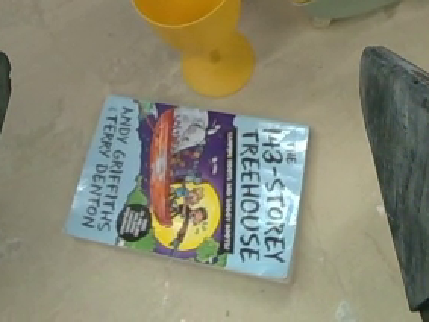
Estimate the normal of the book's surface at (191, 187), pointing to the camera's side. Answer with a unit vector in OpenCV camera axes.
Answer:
x=-0.16, y=-0.29, z=-0.94
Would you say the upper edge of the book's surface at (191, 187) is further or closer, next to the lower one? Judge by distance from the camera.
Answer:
further
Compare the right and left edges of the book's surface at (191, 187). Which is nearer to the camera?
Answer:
right
